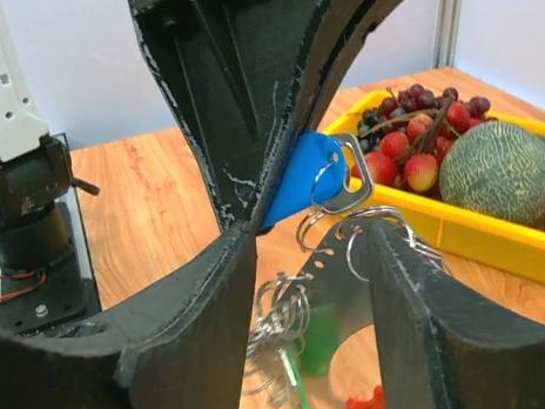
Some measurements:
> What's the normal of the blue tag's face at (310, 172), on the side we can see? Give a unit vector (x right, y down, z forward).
[-0.42, 0.12, -0.90]
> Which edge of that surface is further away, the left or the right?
Left
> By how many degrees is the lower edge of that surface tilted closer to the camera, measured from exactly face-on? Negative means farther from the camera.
-4
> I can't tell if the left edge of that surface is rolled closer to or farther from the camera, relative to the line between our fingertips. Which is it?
Farther
